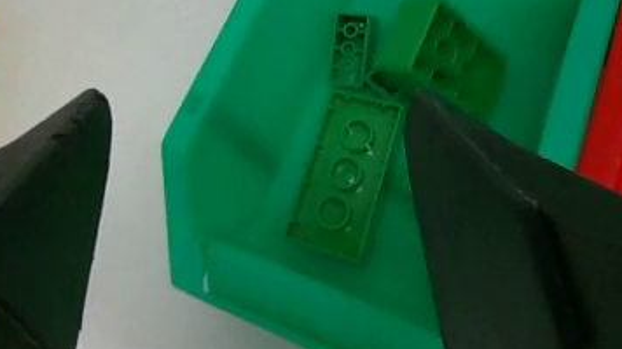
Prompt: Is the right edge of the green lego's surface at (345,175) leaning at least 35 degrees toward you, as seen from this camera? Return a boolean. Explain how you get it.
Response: Normal (right, down, forward): x=-0.31, y=-0.26, z=-0.92
Result: False

